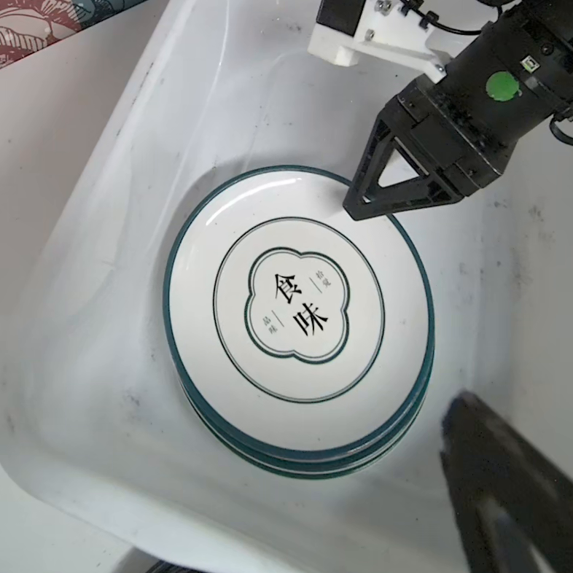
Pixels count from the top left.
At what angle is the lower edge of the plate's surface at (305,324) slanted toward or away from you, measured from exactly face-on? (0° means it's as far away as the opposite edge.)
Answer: Toward me by 11 degrees
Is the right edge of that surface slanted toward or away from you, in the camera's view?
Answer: Away from me
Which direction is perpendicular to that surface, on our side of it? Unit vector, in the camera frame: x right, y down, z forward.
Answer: x=0.14, y=-0.25, z=-0.96
